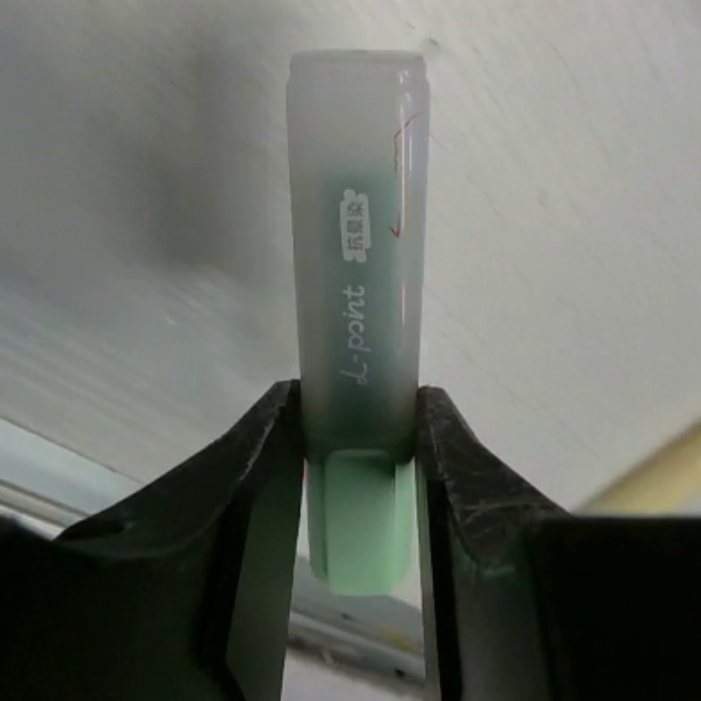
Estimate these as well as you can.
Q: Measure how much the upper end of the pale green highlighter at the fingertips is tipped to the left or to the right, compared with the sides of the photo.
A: 0 degrees
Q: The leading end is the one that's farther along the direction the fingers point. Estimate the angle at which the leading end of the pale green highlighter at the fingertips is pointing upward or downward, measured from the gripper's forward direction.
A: up by 66 degrees
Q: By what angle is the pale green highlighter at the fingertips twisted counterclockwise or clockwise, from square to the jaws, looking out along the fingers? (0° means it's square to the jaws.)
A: CW by 1 degree
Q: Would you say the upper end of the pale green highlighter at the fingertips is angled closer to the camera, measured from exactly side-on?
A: yes
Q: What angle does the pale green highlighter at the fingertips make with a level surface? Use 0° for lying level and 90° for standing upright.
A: 7 degrees
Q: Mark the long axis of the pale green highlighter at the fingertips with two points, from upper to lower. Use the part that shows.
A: (354,51) and (357,595)
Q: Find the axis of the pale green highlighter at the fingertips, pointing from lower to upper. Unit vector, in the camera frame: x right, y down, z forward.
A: (-0.01, -0.87, -0.50)
